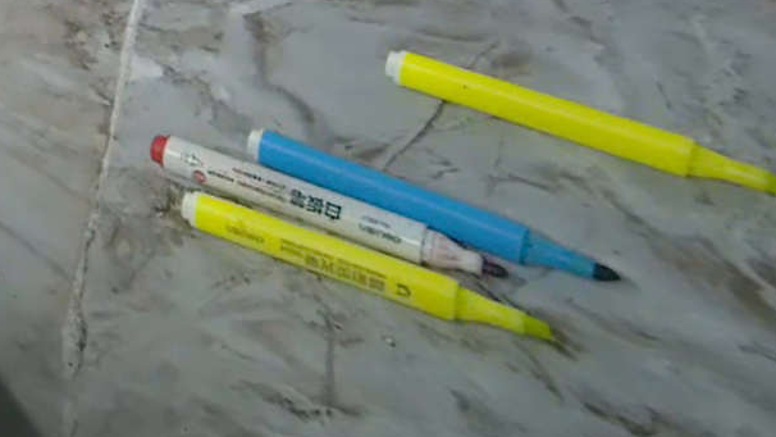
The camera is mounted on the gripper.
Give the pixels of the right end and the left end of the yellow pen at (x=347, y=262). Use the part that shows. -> (x=553, y=336) and (x=180, y=204)
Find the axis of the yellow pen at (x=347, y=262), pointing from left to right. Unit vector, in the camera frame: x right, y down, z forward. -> (0.97, 0.22, -0.07)
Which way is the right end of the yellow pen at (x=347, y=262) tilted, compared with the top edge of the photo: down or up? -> down
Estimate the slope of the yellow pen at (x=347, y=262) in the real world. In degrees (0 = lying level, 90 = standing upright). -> 2°
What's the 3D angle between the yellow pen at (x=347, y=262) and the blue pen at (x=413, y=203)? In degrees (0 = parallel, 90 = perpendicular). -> 6°
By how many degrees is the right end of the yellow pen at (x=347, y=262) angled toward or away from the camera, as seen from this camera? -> 5° toward the camera
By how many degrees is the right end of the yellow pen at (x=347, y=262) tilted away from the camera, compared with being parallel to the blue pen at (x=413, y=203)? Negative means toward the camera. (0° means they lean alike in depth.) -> 3
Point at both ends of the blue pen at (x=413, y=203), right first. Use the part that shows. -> (x=619, y=281) and (x=248, y=140)
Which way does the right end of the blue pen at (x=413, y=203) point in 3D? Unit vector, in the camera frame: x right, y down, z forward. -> (0.94, 0.30, -0.12)
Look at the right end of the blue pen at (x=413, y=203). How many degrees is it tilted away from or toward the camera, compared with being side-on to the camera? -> 6° toward the camera
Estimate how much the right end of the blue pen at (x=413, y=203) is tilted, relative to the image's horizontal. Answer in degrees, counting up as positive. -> -21
